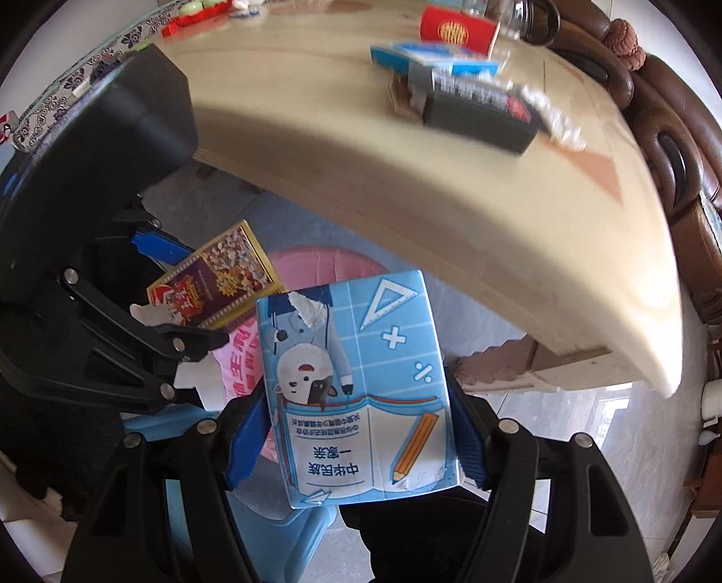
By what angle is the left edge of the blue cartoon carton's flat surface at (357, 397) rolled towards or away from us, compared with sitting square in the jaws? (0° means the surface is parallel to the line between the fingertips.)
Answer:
3° away.
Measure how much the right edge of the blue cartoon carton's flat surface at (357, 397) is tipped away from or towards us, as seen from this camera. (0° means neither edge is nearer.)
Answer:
3° towards.
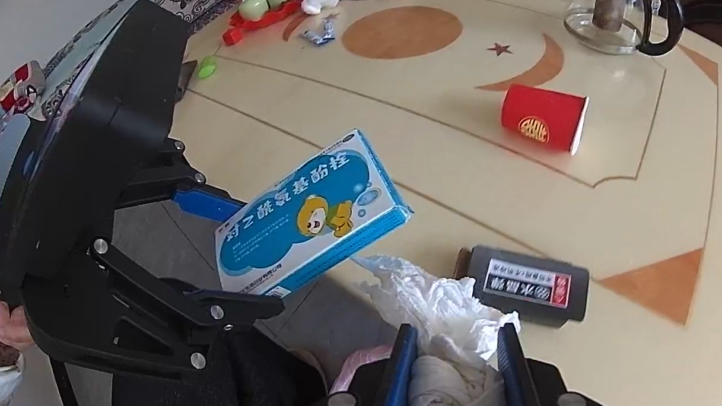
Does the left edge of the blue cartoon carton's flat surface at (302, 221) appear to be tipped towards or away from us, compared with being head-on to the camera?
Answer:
Away.
